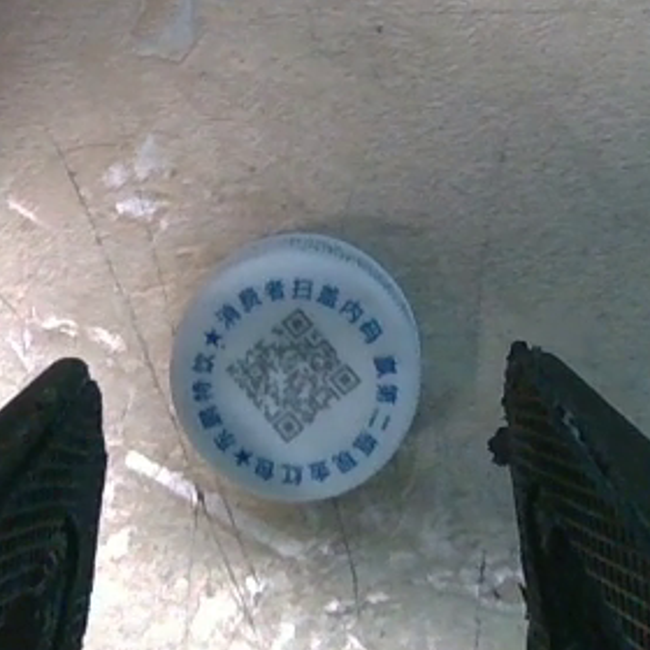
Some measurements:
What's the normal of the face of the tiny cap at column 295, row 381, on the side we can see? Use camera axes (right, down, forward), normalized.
(-0.02, 0.19, -0.98)

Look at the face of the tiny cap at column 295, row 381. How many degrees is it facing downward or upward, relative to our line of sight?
14° down

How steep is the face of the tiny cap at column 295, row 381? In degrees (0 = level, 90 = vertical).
1°

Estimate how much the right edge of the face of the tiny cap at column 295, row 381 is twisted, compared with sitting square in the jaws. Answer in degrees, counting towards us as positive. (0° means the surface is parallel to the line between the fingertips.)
2

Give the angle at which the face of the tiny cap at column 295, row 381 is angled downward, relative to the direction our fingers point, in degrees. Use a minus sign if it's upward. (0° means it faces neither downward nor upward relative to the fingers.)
-31

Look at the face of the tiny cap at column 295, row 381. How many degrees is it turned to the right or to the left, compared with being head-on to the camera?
3° left

